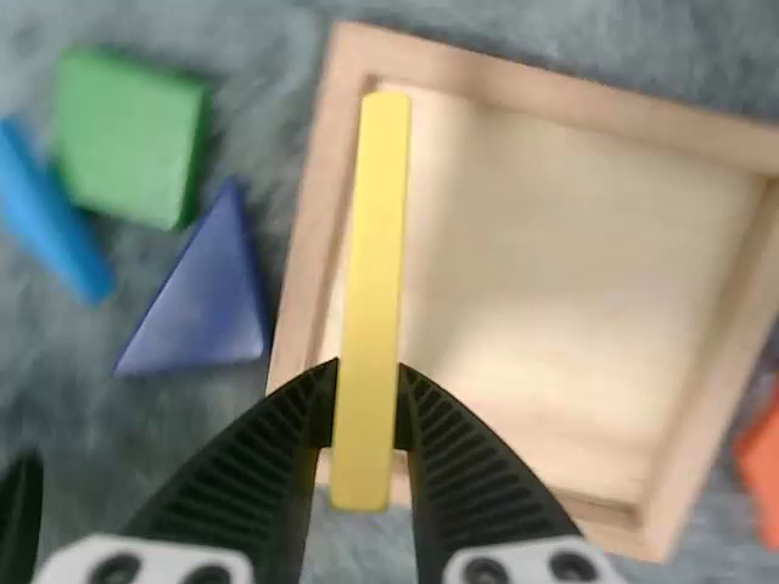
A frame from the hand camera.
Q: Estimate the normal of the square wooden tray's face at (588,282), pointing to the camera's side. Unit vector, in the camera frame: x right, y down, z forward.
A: [-0.11, 0.24, -0.96]
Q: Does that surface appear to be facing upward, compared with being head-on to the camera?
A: no
